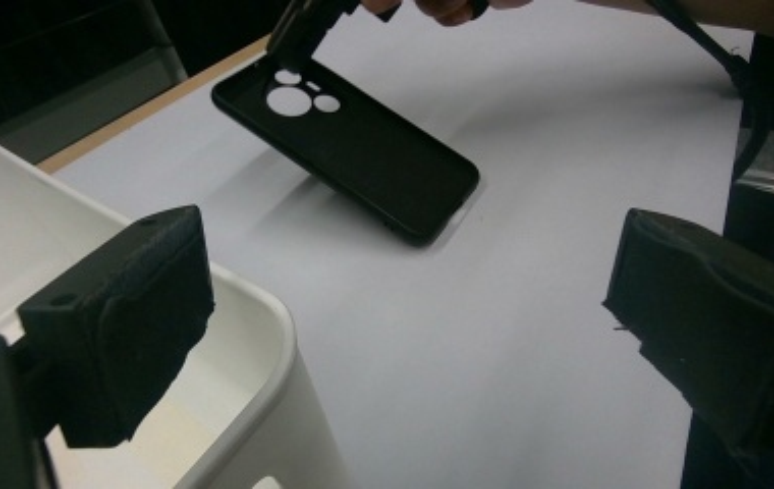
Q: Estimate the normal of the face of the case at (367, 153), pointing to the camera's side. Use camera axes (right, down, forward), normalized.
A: x=0.19, y=-0.52, z=-0.83
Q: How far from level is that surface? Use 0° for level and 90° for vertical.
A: 25°.
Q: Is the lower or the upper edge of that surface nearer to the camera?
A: The lower edge.
